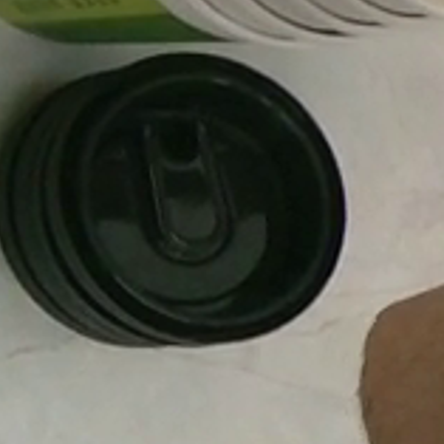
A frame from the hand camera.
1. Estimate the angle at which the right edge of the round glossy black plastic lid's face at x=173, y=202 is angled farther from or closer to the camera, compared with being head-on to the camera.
Farther from the camera by 32 deg
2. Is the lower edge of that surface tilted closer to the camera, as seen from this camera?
Yes
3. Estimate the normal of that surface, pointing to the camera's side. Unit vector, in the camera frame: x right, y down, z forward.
x=0.55, y=-0.14, z=-0.82
